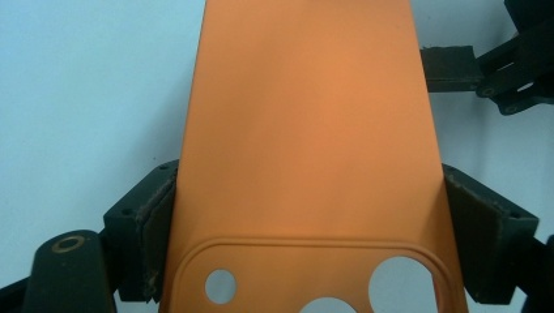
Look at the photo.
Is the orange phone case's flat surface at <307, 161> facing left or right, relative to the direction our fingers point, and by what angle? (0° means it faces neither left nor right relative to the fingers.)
Right by 2 degrees
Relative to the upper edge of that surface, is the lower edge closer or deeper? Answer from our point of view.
Closer
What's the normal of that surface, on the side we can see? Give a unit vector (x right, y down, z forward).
[0.03, -0.32, -0.95]
